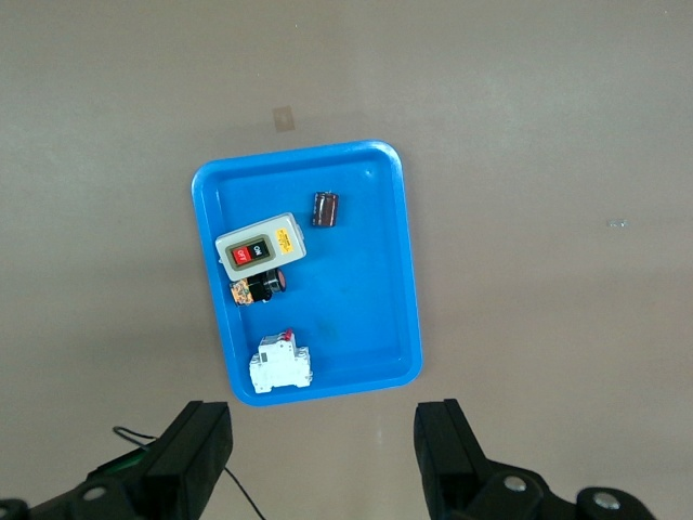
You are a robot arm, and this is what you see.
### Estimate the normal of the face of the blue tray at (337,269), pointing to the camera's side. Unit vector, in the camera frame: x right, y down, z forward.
[0.04, 0.18, -0.98]

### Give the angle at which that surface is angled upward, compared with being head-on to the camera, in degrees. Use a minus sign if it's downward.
-12

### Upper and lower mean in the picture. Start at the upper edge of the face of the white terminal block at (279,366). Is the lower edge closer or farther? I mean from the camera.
Farther

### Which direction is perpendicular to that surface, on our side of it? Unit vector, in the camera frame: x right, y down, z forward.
[0.02, 0.11, -0.99]

